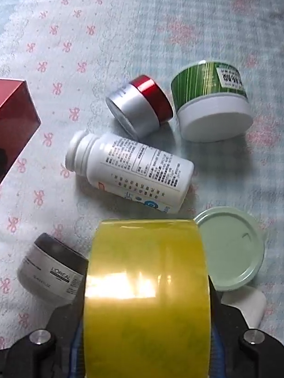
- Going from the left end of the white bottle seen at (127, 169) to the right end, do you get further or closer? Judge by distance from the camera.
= closer
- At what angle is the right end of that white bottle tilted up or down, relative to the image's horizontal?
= 22 deg down
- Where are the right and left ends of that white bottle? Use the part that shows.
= (186, 194) and (68, 146)
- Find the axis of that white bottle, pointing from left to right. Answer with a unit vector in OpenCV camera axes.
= [0.92, 0.39, -0.10]
